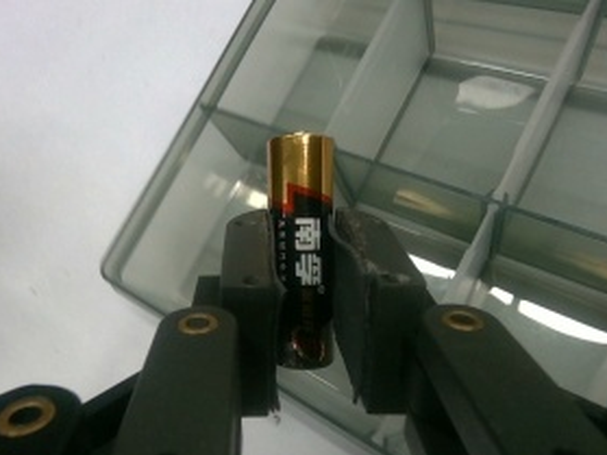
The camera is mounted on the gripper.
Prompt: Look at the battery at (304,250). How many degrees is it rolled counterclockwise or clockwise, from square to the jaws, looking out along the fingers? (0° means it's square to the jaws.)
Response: 4° counterclockwise

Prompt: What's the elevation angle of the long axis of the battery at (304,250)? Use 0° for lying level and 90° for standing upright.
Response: 31°

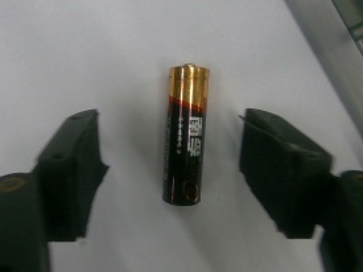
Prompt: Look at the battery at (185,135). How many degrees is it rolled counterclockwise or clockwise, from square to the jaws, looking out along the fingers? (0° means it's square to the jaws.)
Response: 4° clockwise

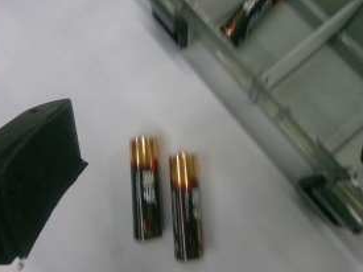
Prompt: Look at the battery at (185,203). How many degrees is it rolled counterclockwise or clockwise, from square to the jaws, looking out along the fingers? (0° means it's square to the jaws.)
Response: 6° counterclockwise

